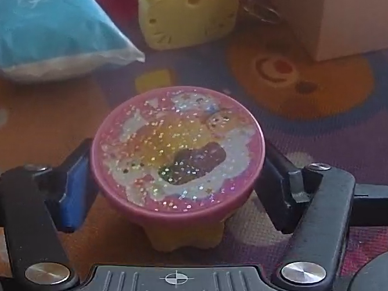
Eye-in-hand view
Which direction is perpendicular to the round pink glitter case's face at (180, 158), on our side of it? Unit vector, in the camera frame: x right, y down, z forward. x=-0.04, y=-0.60, z=-0.80
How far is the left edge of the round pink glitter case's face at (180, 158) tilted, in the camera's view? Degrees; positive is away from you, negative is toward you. 4
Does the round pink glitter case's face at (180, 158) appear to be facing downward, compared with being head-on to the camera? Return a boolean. false
